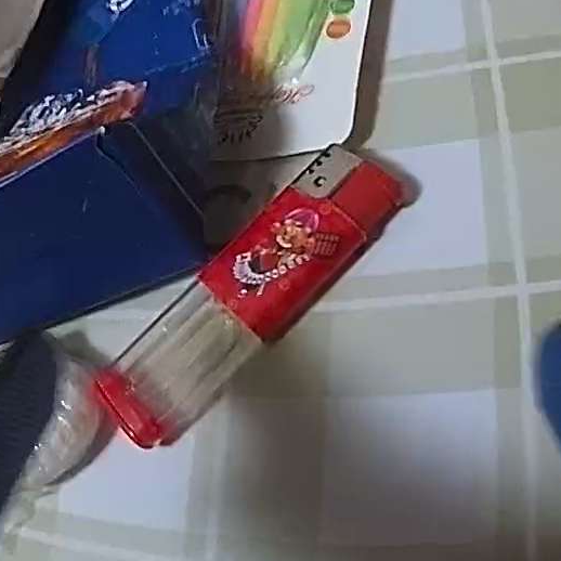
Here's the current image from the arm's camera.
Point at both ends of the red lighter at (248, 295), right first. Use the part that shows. (380, 163) and (114, 423)
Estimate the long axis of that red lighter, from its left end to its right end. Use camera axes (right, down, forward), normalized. (0.71, -0.70, -0.04)
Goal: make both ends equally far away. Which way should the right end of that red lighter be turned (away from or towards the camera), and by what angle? turn it 6 degrees away from the camera
